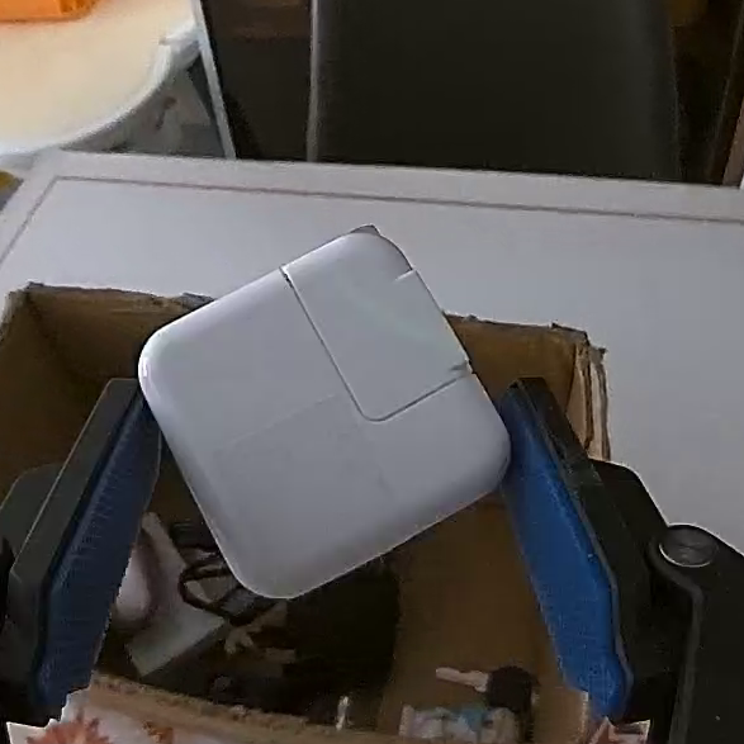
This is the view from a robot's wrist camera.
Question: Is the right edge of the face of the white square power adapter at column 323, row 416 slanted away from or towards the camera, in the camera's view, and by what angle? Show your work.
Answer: Normal (right, down, forward): (-0.01, -0.16, -0.99)
Result: Towards by 4°.

